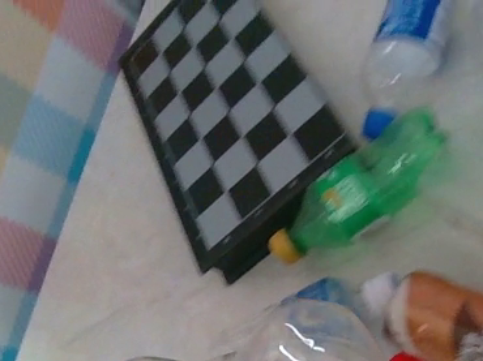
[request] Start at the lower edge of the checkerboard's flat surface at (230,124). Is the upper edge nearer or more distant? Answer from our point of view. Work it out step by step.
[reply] Normal (right, down, forward): x=-0.59, y=-0.42, z=-0.69
Result: More distant.
